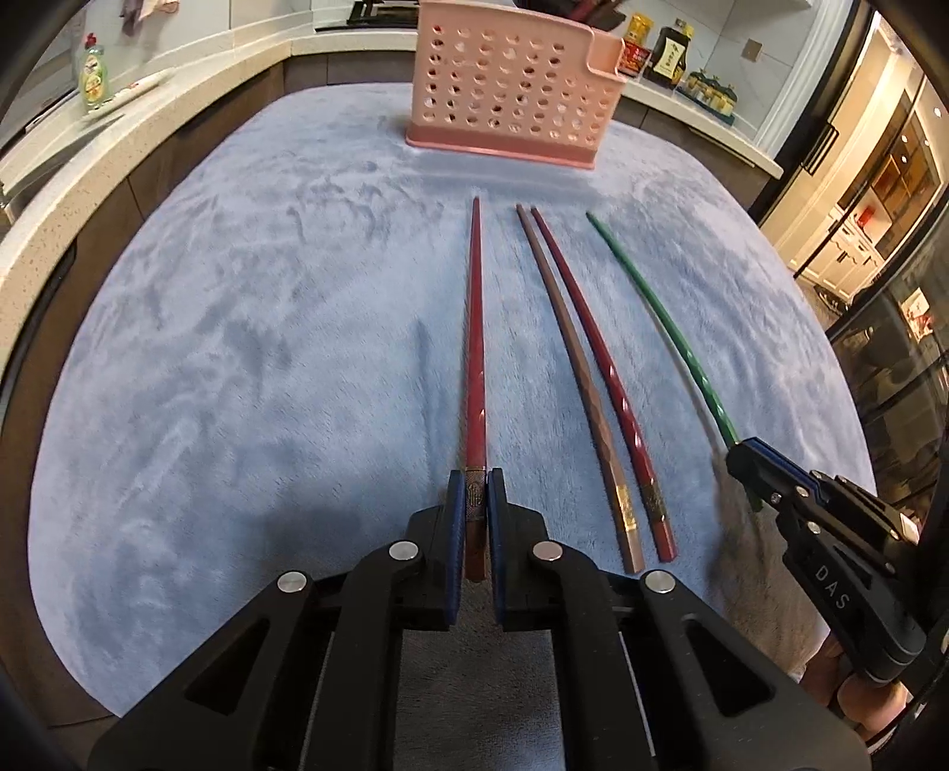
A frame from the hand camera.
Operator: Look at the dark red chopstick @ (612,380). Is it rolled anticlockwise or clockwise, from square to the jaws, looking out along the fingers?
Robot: anticlockwise
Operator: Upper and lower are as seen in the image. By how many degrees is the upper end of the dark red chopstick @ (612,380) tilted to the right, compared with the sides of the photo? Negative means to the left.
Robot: -21
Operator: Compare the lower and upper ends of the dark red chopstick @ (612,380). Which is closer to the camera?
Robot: the lower end
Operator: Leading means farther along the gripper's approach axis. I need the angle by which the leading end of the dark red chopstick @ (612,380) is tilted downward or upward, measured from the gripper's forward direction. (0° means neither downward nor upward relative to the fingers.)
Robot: 47 degrees upward
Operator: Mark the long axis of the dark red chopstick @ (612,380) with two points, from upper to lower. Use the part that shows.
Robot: (532,207) and (669,561)
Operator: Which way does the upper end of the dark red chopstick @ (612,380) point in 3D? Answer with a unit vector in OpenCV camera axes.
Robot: (-0.18, -0.87, 0.46)
